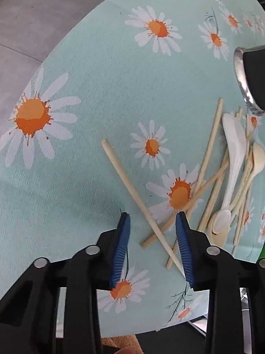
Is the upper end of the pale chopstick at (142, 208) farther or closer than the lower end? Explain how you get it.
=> Ends: upper (103, 139); lower (185, 274)
Axis, lower to upper (right, down, forward): [-0.48, -0.84, -0.26]
Result: closer
